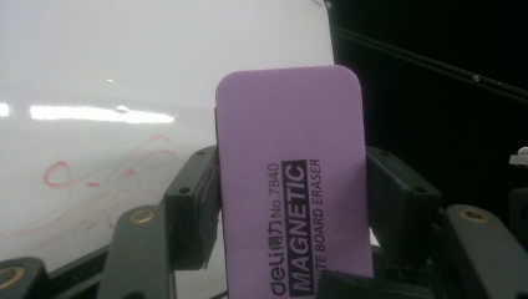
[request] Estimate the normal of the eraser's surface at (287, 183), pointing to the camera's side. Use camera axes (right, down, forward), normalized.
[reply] (0.01, -0.08, -1.00)
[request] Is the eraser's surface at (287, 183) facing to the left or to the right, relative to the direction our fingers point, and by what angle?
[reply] 0 degrees.
